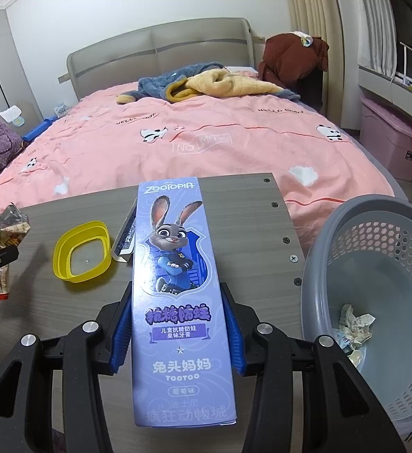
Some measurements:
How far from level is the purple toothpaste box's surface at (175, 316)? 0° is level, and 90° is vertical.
7°

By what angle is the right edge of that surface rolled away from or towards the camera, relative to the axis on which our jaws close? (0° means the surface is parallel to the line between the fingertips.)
5° towards

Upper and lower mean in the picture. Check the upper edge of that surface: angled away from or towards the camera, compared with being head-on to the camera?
Away

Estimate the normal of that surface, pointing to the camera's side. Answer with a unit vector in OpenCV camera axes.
(0.02, -0.62, -0.78)

